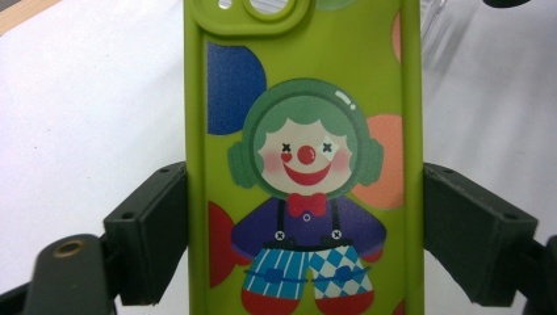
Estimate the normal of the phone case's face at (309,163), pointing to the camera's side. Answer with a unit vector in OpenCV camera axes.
(0.00, 0.00, -1.00)
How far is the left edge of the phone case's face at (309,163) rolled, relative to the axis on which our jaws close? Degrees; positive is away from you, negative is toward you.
0
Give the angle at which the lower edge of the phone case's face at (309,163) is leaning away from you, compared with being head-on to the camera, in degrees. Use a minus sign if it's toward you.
1
